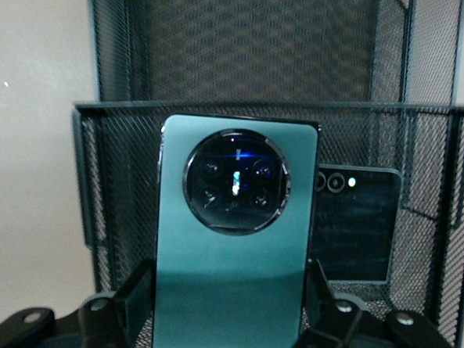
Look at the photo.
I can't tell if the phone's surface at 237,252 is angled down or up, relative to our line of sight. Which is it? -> down
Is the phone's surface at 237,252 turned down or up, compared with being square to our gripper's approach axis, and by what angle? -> 0°
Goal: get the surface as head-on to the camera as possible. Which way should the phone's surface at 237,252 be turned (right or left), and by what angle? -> turn it 1° right
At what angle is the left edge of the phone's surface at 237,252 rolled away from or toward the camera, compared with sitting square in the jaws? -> 1° toward
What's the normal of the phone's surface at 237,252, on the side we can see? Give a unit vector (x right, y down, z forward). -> (-0.04, 0.16, -0.99)
